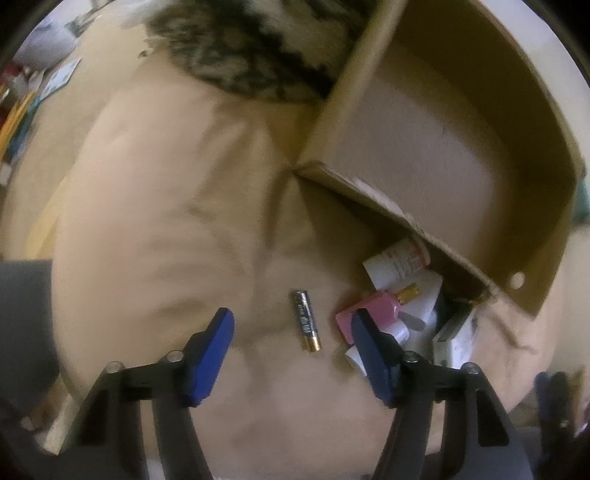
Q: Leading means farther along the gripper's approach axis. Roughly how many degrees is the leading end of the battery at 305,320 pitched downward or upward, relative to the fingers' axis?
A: Upward by 72 degrees.
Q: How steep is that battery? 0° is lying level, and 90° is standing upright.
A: 1 degree.
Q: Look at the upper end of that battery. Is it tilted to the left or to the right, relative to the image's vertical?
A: To the left.
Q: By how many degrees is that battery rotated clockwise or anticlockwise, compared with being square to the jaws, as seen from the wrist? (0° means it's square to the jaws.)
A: Anticlockwise by 13 degrees.
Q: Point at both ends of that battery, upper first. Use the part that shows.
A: 298,288 and 313,352
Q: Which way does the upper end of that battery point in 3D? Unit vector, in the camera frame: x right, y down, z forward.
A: [-0.22, -0.97, 0.09]
